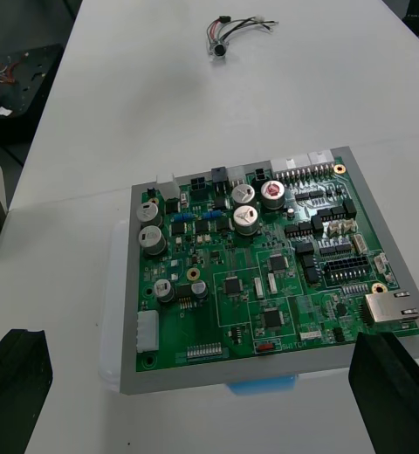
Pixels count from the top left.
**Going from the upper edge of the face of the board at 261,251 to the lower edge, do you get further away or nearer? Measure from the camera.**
Nearer

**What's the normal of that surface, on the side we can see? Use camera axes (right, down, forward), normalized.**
x=-0.18, y=-0.48, z=-0.86

